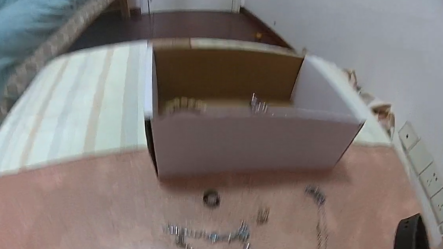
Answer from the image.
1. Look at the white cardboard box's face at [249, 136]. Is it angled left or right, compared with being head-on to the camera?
right
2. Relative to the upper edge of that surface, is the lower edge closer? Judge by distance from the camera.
nope
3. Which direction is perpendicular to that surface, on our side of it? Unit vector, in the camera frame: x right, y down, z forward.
[0.20, 0.67, -0.71]
